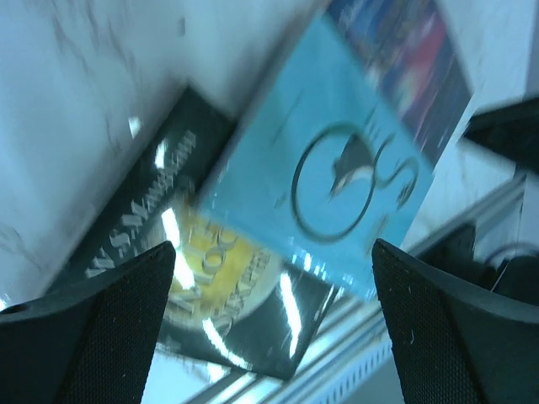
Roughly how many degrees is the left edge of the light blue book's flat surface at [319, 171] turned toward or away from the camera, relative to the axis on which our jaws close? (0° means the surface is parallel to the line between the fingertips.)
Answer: Toward by 36 degrees.
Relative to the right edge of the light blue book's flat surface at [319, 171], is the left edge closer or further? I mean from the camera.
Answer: Closer.
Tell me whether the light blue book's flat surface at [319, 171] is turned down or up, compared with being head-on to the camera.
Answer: Down.
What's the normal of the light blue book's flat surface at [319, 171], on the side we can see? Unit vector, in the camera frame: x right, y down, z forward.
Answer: [0.57, 0.22, -0.79]
